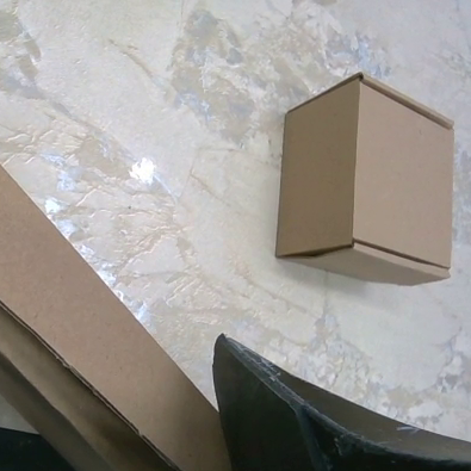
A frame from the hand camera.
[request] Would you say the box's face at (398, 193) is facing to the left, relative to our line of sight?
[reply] Nope
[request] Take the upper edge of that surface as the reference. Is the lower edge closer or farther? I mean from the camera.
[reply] Closer
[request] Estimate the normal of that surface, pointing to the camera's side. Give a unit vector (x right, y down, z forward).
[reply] (0.65, -0.16, -0.74)
